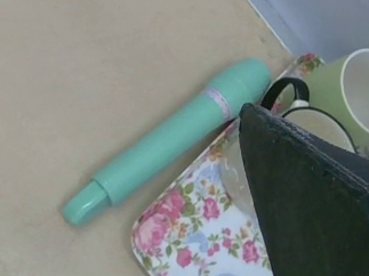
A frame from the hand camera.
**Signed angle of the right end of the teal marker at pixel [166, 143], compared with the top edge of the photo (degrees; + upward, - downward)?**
38

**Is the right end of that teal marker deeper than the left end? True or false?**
true

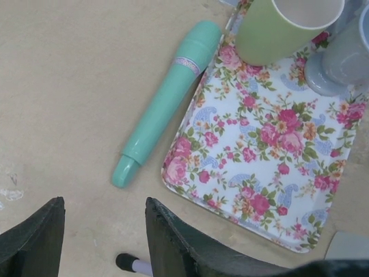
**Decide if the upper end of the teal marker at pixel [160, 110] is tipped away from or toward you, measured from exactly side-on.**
away from me

